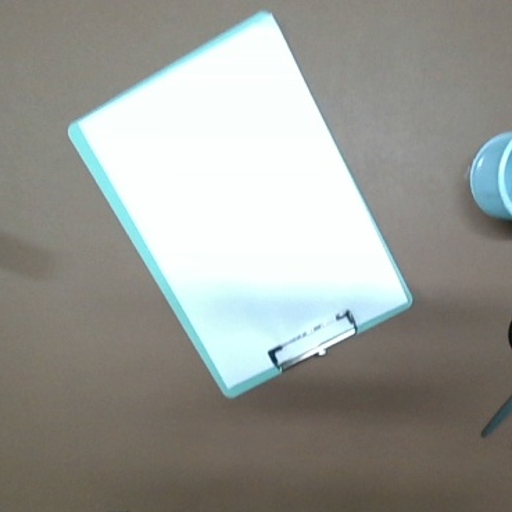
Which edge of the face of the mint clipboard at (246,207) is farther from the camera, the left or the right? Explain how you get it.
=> Normal (right, down, forward): [-0.14, 0.08, -0.99]
Result: Left.
